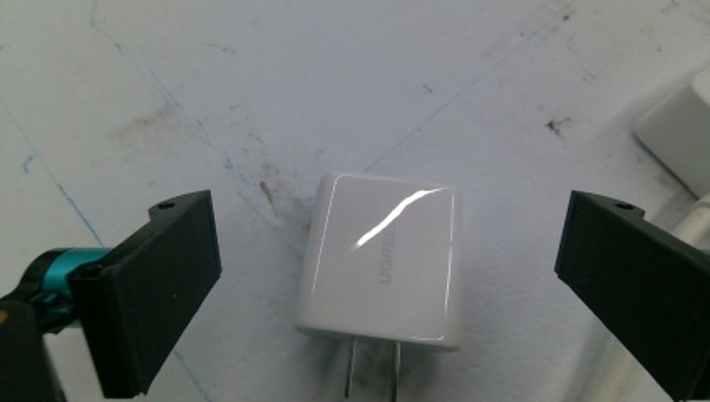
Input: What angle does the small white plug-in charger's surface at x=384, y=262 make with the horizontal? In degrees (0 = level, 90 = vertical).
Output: 3 degrees
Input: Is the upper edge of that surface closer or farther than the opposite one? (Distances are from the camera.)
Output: farther
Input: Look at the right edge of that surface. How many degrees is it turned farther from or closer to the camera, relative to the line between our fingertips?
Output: 0 degrees
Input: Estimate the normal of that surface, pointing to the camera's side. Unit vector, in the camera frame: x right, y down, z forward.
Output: [-0.01, -0.45, -0.90]
